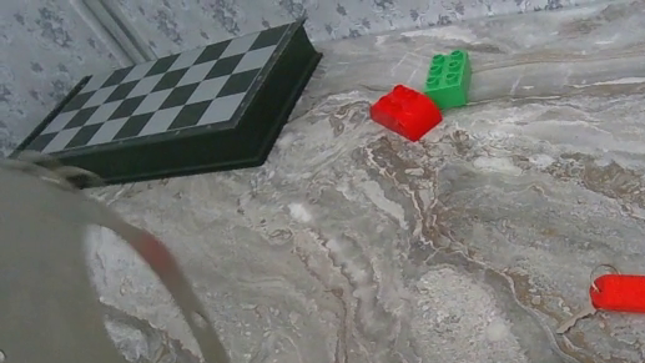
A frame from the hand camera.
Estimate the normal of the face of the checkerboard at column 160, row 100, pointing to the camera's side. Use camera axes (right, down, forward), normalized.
x=-0.43, y=-0.71, z=-0.55

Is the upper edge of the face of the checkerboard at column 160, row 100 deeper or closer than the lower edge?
deeper

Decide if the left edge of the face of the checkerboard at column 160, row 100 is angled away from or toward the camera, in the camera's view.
away

